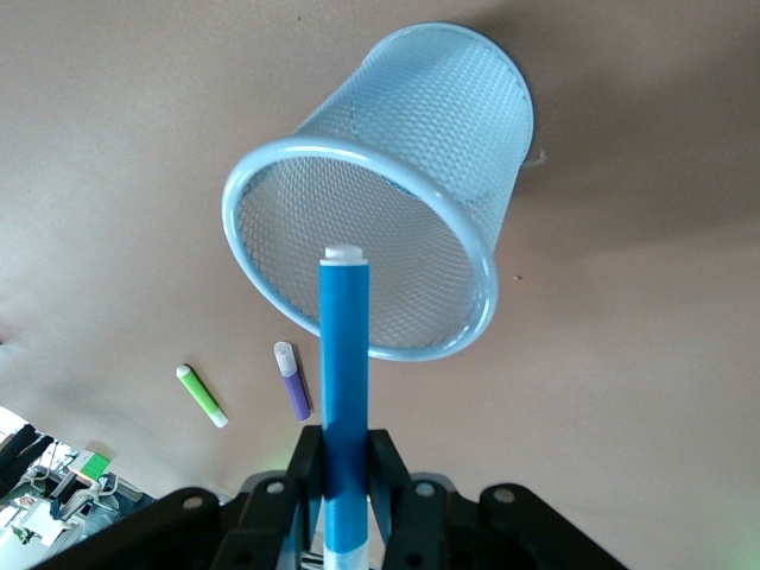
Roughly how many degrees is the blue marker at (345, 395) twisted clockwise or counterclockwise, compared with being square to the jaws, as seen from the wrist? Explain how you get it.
Ends: lower (348, 569); upper (343, 245)
Axis, upper to lower (right, down, forward): x=0.00, y=0.99, z=0.12
Fingers: x=0.00, y=-0.11, z=0.99
Result: 0 degrees

